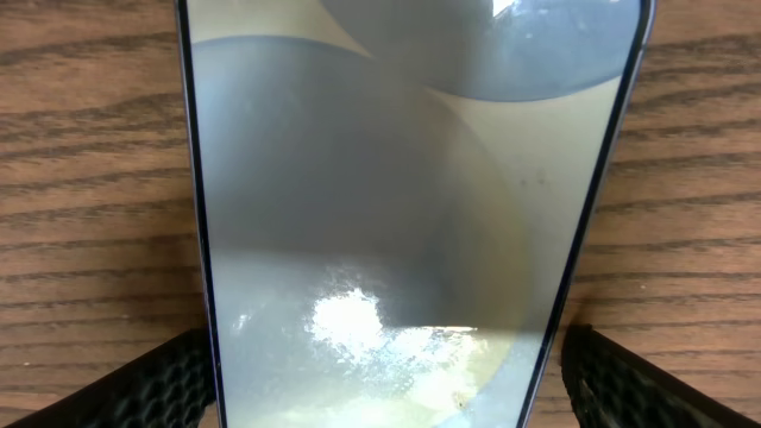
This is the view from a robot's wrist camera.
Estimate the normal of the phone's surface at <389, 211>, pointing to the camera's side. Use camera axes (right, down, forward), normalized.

x=-0.01, y=0.37, z=-0.93

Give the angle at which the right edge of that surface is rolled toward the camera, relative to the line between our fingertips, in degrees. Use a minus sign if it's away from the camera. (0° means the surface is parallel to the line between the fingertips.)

0

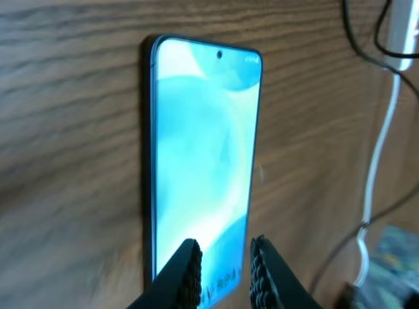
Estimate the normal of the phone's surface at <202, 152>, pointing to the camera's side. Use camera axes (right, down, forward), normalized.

x=0.71, y=0.23, z=-0.67

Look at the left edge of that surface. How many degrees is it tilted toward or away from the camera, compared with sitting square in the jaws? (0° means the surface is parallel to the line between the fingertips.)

toward the camera by 47°

